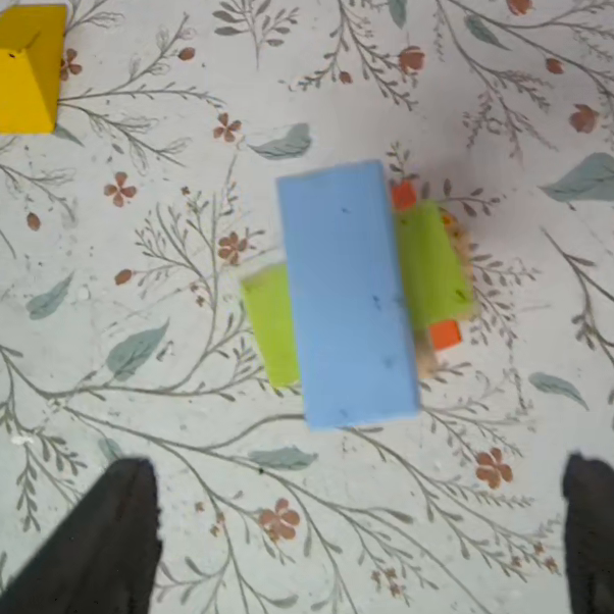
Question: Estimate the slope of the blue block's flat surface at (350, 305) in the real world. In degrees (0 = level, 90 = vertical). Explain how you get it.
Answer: Normal (right, down, forward): x=-0.18, y=0.06, z=-0.98
Up: x=-0.18, y=0.07, z=-0.98
Result: 0°.

